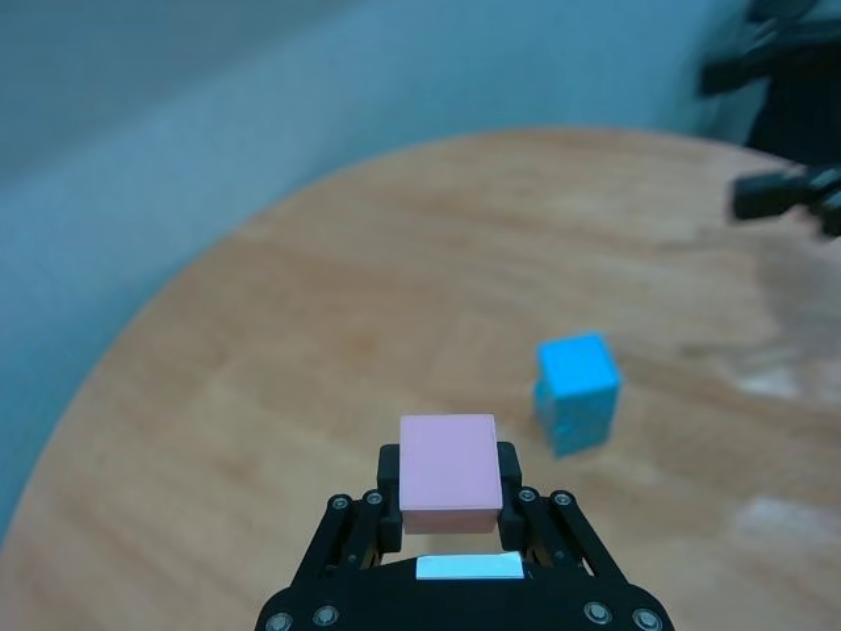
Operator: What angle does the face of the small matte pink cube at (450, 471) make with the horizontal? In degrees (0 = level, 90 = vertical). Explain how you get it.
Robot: Normal (right, down, forward): [-0.03, -0.60, -0.80]
Up: [-0.18, -0.65, -0.74]
Result: 9°.
